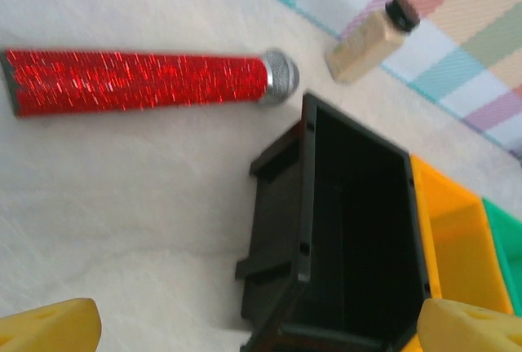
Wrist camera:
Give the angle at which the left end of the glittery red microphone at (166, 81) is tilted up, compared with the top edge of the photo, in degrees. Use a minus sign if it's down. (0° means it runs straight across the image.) -1
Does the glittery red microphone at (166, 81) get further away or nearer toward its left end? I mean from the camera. nearer
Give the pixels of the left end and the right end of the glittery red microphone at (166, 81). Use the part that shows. (6, 83) and (298, 80)
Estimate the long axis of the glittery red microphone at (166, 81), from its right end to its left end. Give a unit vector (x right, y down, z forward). [-0.77, 0.18, -0.61]
